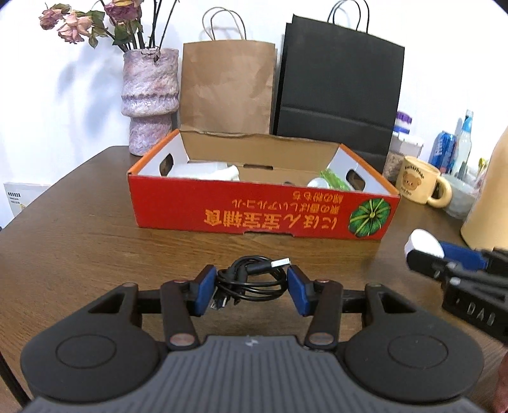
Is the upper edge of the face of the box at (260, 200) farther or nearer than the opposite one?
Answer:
Nearer
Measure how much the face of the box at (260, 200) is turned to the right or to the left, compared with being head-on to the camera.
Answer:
Right by 4°
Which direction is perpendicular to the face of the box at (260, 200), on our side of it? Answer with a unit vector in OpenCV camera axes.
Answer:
[0.04, 0.56, -0.83]
